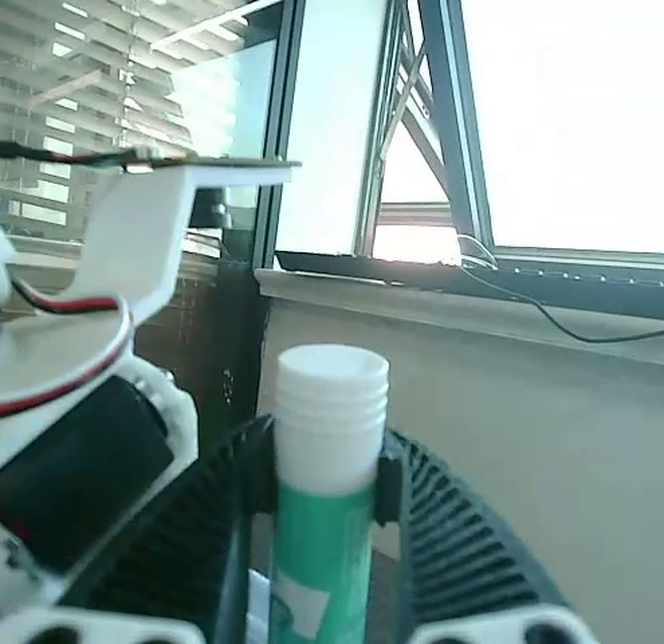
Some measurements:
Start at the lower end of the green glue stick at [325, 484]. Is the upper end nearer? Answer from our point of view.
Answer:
yes
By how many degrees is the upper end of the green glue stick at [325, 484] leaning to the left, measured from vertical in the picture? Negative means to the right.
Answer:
-2
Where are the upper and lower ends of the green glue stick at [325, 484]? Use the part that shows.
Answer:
[330, 345] and [320, 643]
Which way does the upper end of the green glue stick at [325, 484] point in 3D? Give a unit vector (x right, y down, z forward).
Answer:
x=0.03, y=-0.96, z=-0.29
